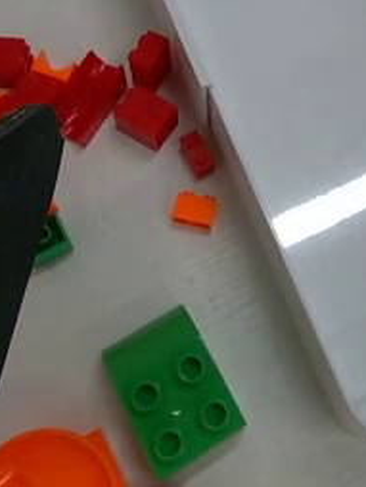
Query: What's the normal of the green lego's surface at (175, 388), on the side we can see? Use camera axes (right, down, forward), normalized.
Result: [-0.06, -0.28, -0.96]
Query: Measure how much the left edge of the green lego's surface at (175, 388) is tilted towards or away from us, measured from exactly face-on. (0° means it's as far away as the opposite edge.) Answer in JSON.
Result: {"direction": "away", "degrees": 4}
